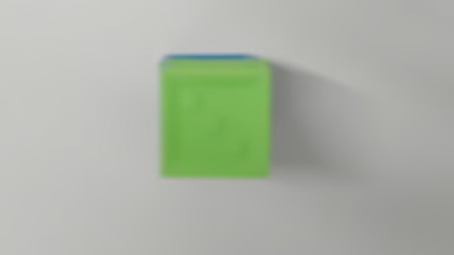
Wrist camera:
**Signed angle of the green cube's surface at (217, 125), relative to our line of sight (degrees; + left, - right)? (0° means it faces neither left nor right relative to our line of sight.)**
0

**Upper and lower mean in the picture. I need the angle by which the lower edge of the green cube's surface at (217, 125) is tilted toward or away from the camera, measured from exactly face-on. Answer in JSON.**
{"direction": "away", "degrees": 9}

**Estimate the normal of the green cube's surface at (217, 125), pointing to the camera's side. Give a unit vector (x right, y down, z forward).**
[0.02, 0.16, -0.99]

